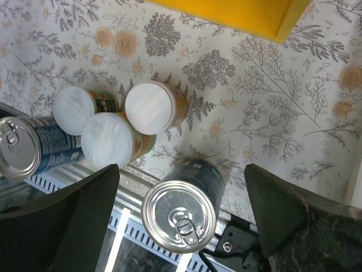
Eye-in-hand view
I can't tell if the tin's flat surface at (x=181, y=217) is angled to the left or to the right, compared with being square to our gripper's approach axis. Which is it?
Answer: To the left
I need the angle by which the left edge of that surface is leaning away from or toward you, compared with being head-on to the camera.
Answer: Away from me by 17°
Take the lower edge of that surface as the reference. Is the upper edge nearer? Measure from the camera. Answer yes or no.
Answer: Yes
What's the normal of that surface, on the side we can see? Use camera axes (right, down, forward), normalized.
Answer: (-0.26, 0.11, -0.96)
